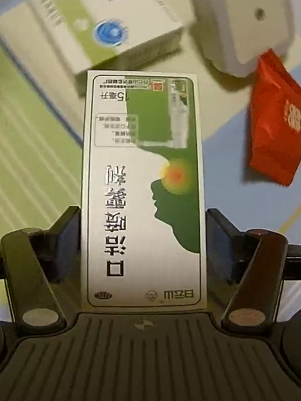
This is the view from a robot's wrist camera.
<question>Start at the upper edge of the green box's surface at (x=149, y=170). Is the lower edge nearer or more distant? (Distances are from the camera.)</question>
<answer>Nearer</answer>
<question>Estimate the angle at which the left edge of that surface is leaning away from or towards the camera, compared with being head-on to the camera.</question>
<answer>5 deg towards the camera</answer>
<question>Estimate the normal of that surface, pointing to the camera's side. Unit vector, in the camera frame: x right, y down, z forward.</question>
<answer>x=0.09, y=-0.10, z=-0.99</answer>
